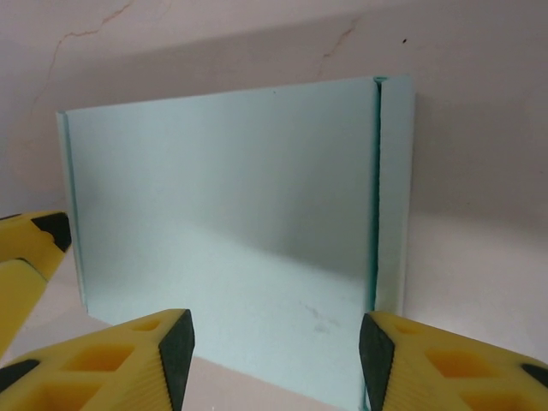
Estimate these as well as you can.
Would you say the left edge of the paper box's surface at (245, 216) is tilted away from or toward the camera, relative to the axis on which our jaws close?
away

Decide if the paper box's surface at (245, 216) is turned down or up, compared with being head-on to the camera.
down

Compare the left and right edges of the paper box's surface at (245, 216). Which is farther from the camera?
left

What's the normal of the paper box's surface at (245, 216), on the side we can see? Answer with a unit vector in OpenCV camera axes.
x=-0.47, y=0.16, z=-0.87

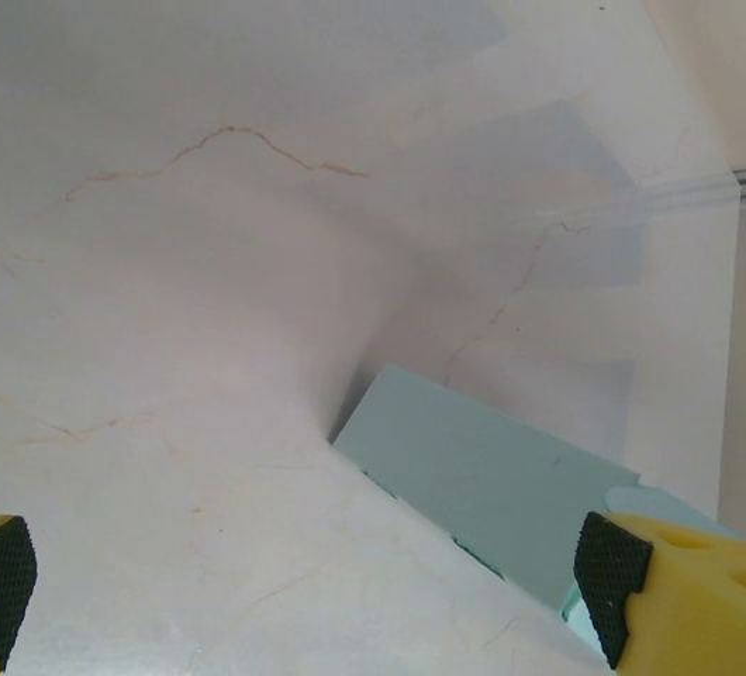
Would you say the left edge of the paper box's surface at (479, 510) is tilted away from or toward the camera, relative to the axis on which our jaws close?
away

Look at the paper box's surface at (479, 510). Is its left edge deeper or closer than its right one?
deeper

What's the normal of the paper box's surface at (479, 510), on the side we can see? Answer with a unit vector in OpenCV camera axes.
x=-0.57, y=-0.54, z=-0.62

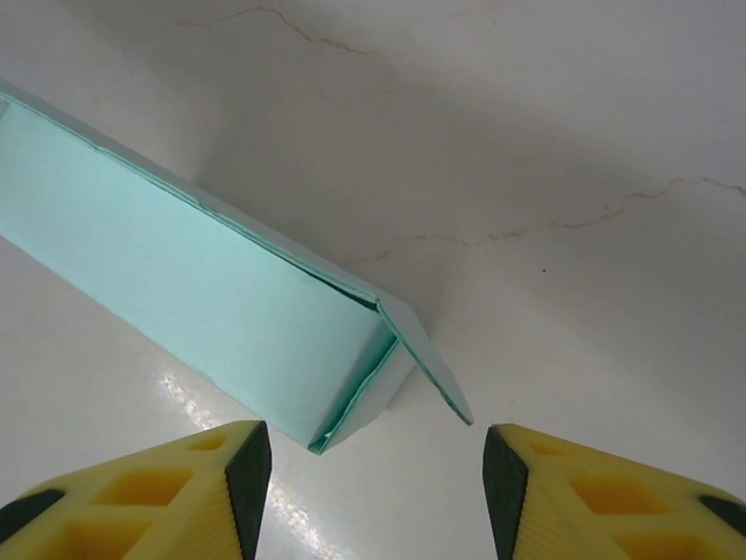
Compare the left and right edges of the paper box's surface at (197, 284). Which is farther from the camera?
left

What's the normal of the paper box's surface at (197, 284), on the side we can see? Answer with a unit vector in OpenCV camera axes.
x=-0.20, y=-0.10, z=-0.97

